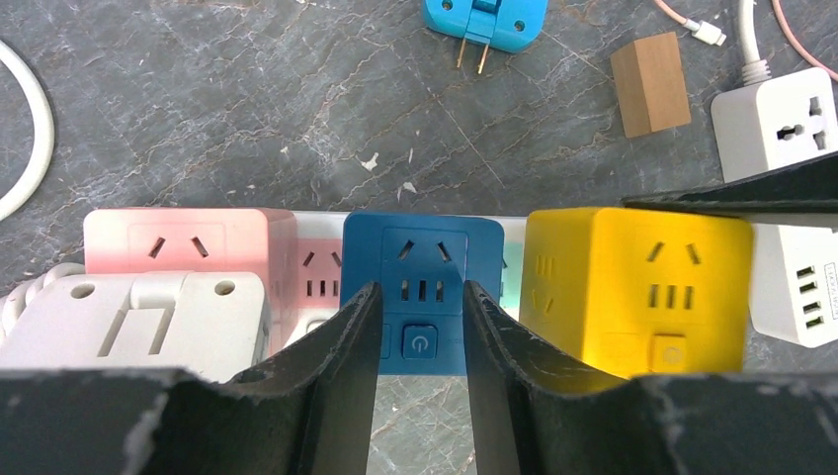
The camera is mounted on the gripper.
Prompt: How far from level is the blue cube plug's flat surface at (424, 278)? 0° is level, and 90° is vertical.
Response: 2 degrees

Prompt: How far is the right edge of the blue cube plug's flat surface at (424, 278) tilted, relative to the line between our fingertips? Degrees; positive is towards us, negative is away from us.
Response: -8

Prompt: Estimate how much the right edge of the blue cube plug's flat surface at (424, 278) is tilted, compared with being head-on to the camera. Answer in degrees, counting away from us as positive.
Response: 8

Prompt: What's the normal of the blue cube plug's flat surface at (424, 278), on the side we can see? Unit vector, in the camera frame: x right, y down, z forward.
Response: (0.12, 0.05, -0.99)

